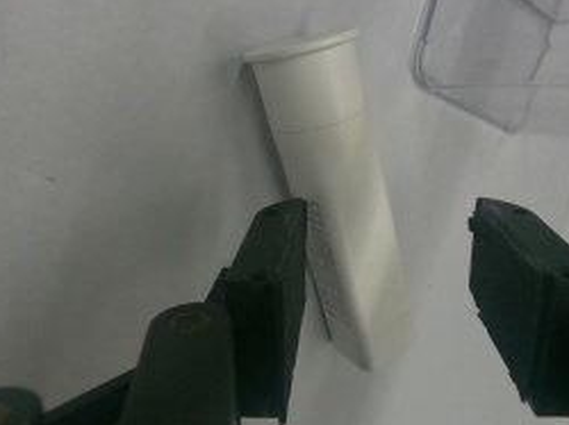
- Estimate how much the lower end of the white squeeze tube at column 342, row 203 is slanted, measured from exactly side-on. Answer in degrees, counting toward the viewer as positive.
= -26
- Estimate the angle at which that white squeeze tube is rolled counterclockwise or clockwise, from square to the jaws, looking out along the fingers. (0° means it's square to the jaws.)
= 13° counterclockwise
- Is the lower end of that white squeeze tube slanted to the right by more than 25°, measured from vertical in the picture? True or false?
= false
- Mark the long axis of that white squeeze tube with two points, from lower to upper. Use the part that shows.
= column 383, row 366 and column 300, row 38
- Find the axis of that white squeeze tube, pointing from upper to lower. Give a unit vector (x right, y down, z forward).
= x=0.27, y=0.88, z=0.38
